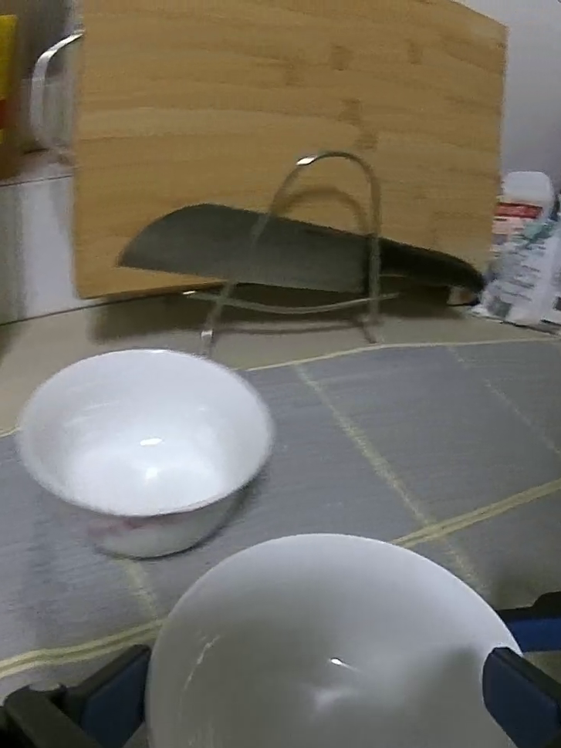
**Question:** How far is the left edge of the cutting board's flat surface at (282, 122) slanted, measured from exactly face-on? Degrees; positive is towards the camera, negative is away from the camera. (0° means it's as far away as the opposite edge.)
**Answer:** 31

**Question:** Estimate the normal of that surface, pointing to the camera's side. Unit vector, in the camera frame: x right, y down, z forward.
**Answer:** [0.52, 0.25, -0.82]

